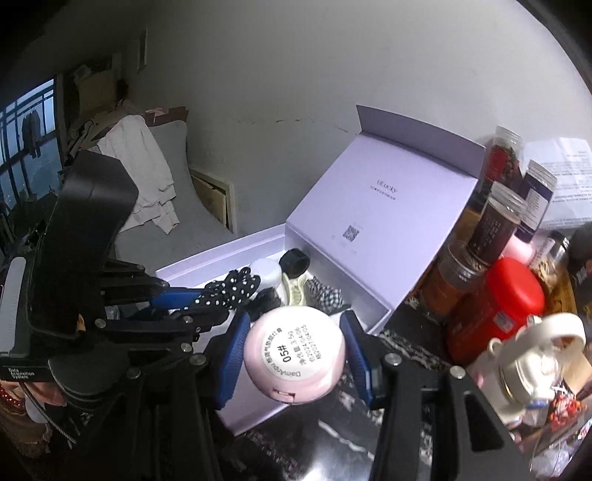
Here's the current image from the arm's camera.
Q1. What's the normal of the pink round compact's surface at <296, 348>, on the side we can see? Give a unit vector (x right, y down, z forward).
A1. (-0.06, -0.70, -0.71)

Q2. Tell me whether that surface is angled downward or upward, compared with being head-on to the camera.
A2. Up

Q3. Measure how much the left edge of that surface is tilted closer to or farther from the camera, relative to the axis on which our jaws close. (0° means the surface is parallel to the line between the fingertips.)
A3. 4 degrees farther

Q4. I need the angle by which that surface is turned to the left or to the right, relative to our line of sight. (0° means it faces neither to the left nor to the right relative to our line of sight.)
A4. 3 degrees left

